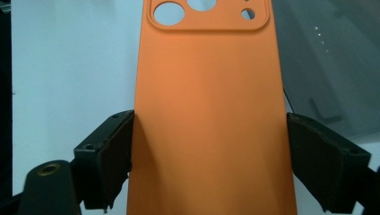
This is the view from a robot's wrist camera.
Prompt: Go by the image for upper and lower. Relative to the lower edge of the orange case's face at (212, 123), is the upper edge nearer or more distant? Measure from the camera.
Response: More distant.

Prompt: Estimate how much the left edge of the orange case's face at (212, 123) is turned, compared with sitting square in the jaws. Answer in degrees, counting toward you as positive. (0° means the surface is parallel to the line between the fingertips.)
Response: -1

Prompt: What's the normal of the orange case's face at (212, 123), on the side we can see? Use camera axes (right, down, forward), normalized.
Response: x=0.00, y=-0.24, z=-0.97

